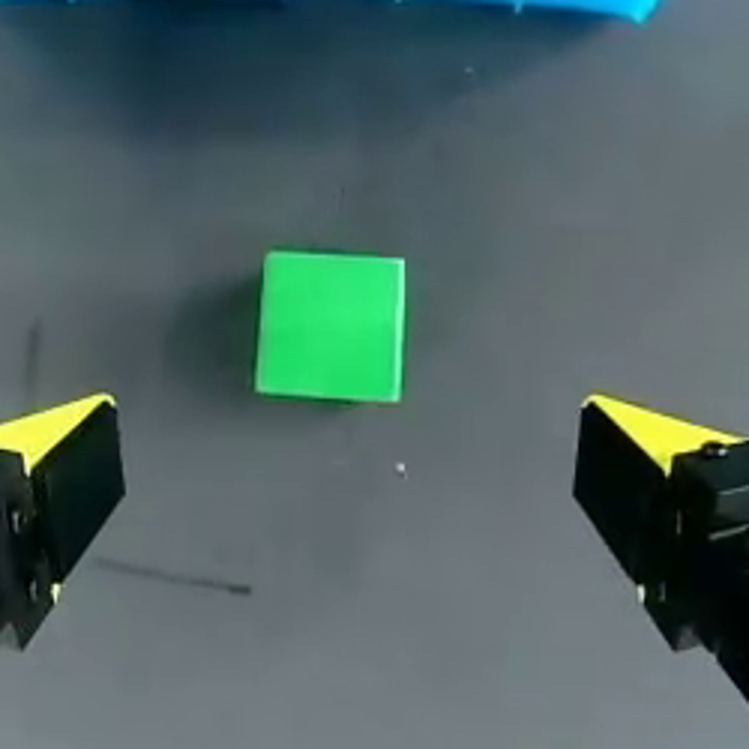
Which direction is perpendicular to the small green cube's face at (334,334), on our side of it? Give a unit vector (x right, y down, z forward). (0.02, 0.06, -1.00)
